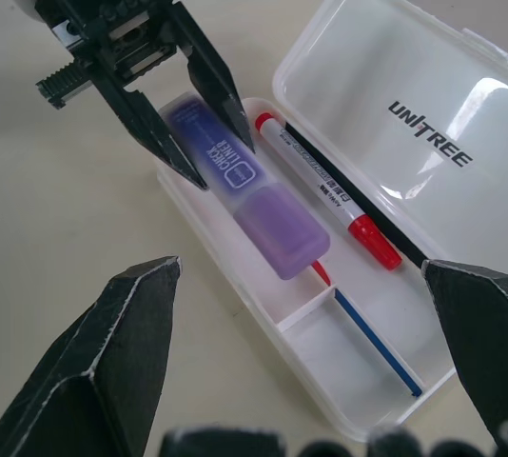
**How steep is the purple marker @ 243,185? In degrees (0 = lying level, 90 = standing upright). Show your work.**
Ends: lower 308,265; upper 172,99
Axis, upper to lower (right, down, forward): [0.55, 0.71, -0.44]
Up: [-0.06, -0.50, -0.86]
Result: 0°

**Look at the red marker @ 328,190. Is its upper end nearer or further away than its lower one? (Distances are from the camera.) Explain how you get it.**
Ends: upper 259,116; lower 397,266
Axis, lower to upper (right, down, forward): [-0.52, -0.71, 0.48]
Result: further away

